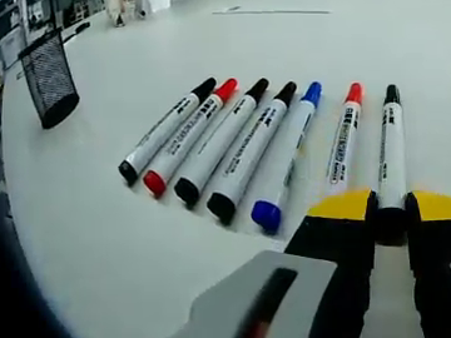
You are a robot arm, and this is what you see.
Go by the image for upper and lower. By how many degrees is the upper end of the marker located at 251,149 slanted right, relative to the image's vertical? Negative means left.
31
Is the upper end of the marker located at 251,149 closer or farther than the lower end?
farther
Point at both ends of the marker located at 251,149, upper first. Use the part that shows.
294,82 and 213,217
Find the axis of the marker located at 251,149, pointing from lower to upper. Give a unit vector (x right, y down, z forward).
[0.49, -0.72, 0.50]
